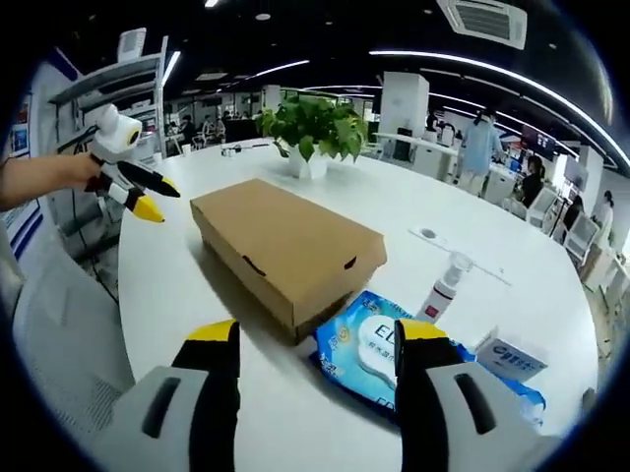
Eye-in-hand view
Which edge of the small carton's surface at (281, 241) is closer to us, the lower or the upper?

the lower edge

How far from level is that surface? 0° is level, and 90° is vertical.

1 degree

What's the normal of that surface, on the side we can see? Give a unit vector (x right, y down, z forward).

[0.04, -0.82, -0.57]

